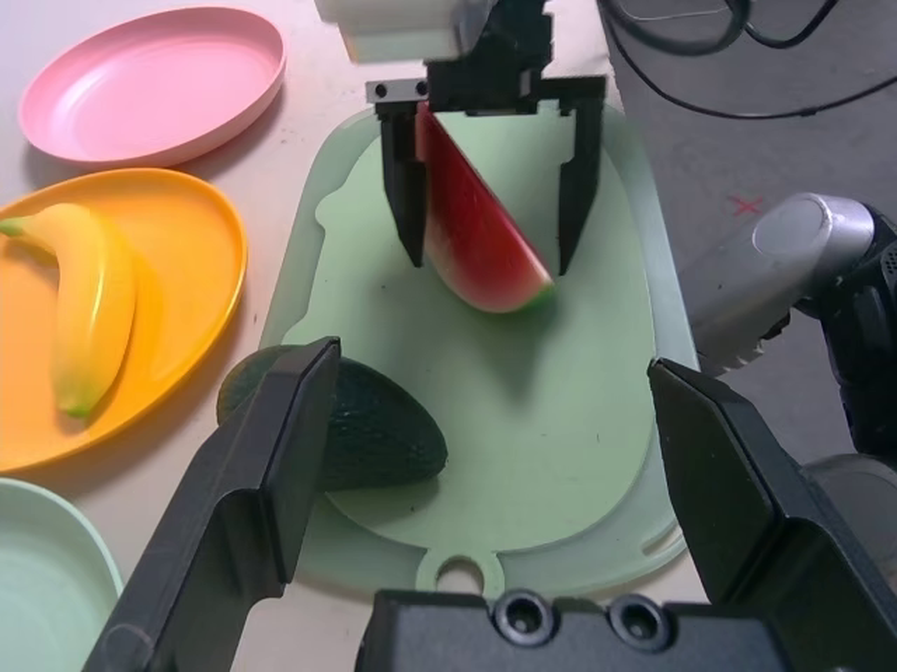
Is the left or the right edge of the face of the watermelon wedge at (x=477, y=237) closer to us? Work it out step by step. Normal (right, down, forward): [-0.73, 0.19, -0.66]
Result: Right.
